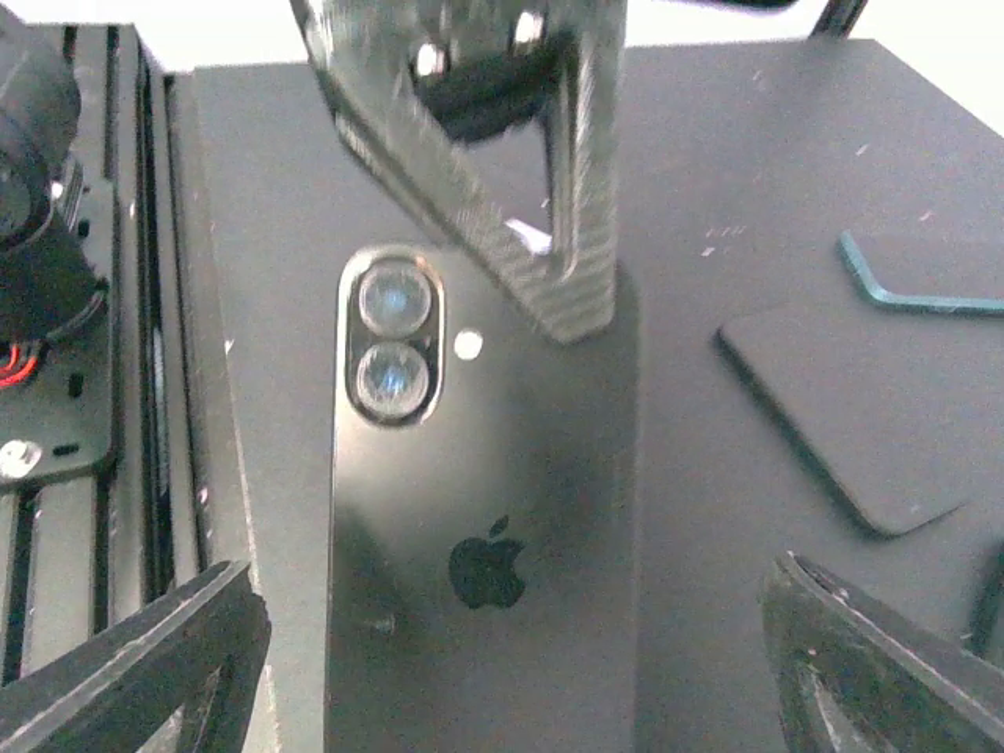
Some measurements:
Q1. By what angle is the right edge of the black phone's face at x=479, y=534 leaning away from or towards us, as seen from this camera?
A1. Away from us by 5°.

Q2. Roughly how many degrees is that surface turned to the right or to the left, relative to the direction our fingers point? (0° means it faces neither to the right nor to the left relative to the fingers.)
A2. To the right by 8°.

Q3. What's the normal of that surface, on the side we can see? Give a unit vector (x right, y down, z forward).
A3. (0.12, -0.02, -0.99)

